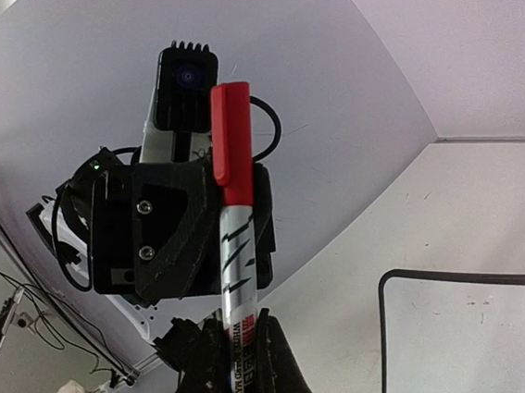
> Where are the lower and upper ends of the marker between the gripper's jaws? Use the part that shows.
(243, 392) and (232, 82)
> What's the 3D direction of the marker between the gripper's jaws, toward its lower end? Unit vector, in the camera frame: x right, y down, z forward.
x=0.05, y=0.99, z=-0.13
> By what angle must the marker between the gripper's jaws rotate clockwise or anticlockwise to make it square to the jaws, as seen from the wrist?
Turn it 2° clockwise.
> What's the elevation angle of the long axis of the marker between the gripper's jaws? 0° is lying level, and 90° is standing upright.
49°.
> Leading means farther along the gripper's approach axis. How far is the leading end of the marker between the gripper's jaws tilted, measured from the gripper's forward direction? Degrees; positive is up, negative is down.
51
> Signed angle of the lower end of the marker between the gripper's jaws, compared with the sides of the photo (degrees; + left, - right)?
-2
